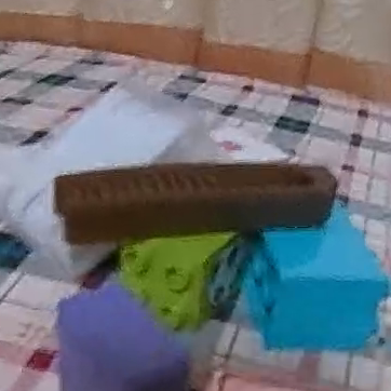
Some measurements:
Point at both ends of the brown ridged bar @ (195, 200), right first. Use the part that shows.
(336, 196) and (54, 211)

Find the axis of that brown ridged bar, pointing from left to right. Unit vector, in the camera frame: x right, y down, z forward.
[0.95, -0.05, 0.31]

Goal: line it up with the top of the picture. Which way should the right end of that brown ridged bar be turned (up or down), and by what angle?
turn it down by 3 deg

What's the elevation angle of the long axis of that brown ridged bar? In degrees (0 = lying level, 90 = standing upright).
1 deg

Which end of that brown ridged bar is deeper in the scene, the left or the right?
right

